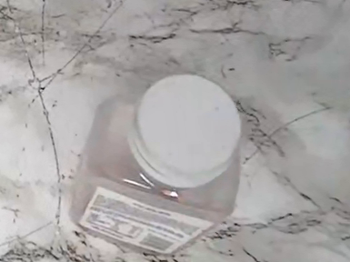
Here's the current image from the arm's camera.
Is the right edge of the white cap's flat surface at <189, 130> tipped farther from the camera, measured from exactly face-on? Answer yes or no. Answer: Yes.
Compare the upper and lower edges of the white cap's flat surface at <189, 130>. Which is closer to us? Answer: The lower edge.
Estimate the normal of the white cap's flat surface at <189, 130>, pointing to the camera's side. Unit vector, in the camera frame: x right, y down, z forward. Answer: x=0.15, y=-0.27, z=-0.95
